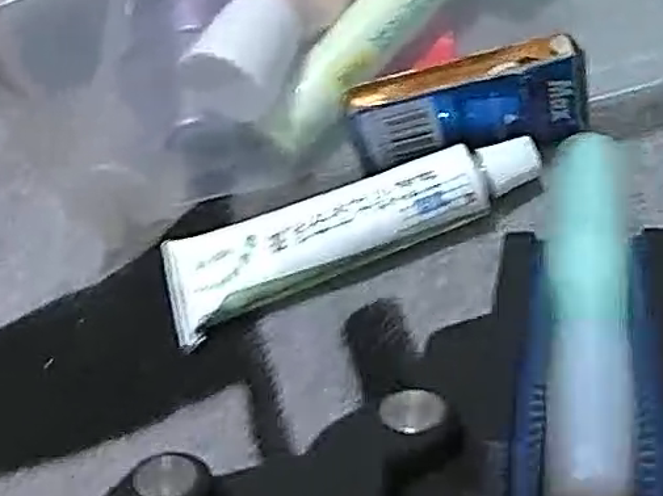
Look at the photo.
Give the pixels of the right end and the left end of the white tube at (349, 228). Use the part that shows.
(538, 151) and (161, 300)
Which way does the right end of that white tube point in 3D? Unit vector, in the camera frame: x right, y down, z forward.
[0.92, -0.37, -0.12]
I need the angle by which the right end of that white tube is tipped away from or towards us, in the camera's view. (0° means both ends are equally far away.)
Towards by 6 degrees
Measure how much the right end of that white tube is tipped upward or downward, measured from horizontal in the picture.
Up by 22 degrees
